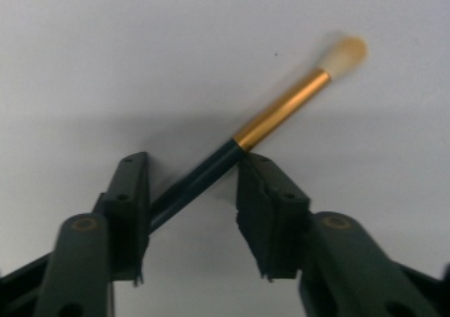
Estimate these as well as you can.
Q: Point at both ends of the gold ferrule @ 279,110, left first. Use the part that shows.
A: 239,145 and 325,72
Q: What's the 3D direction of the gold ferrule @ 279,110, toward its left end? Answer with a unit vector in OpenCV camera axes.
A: (-0.76, 0.65, -0.01)
